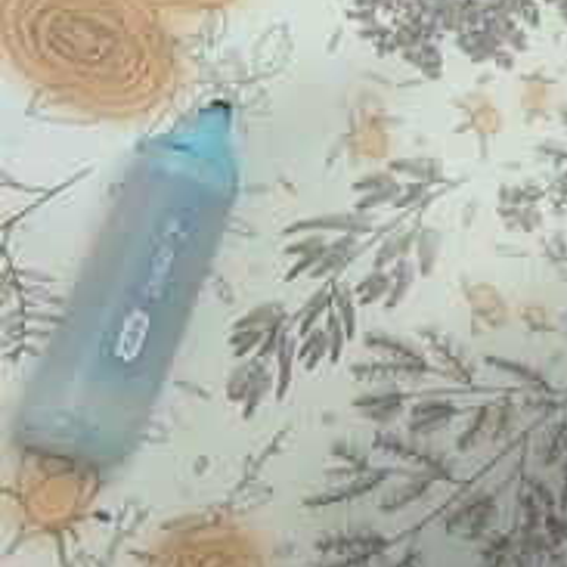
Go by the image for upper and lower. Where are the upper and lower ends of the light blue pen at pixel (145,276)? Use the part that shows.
(219,102) and (67,462)
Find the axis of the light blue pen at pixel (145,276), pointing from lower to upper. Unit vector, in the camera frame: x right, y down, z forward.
x=0.26, y=-0.86, z=0.44
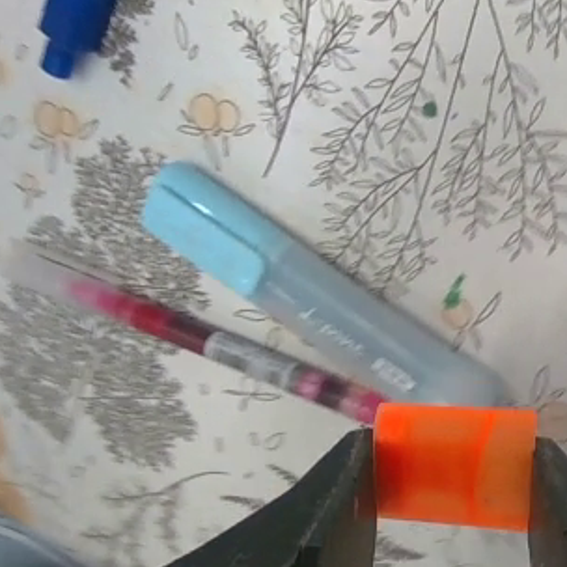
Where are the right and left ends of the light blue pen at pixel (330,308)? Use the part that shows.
(496,419) and (148,187)
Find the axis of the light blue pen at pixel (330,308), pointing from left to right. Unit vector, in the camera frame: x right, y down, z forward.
x=0.80, y=0.54, z=-0.27
